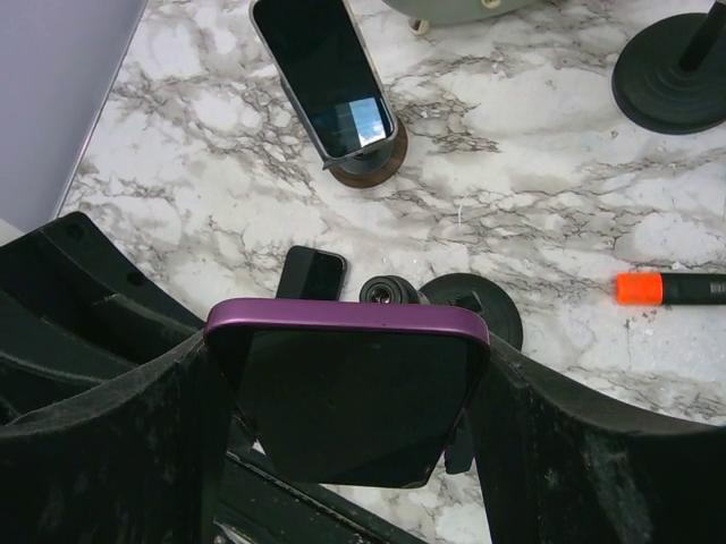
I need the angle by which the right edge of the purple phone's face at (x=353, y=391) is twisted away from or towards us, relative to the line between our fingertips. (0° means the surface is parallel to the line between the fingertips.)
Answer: towards by 2 degrees
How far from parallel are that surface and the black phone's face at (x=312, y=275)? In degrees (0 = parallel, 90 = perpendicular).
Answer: 59 degrees
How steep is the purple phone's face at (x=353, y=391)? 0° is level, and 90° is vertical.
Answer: 60 degrees
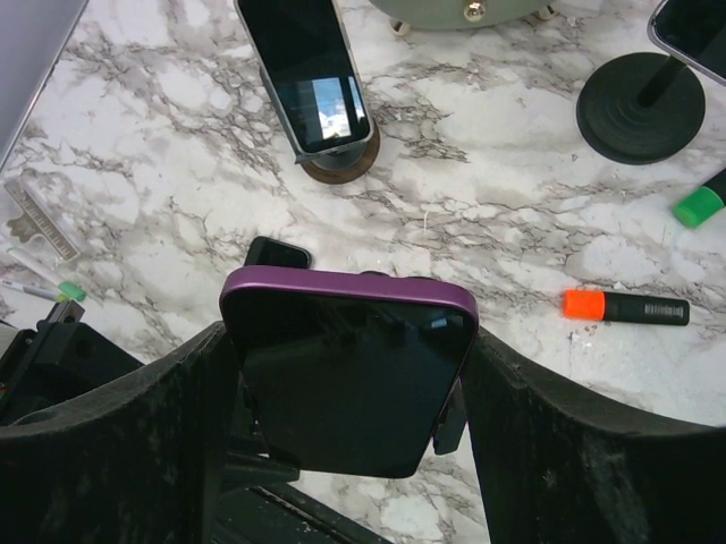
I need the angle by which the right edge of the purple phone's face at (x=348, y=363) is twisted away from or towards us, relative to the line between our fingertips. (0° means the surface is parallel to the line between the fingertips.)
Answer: towards by 3 degrees
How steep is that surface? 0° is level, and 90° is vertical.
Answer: 51 degrees
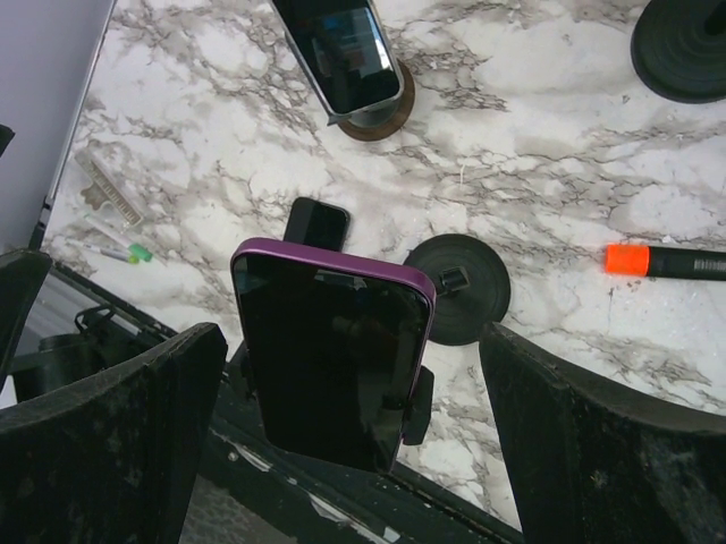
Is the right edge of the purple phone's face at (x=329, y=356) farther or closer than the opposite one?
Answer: closer
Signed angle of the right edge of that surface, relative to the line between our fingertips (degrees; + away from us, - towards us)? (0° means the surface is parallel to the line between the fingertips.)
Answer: -12
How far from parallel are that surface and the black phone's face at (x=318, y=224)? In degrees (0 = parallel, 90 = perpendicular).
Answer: 41 degrees
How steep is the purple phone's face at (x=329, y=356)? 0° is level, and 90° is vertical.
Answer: 42 degrees
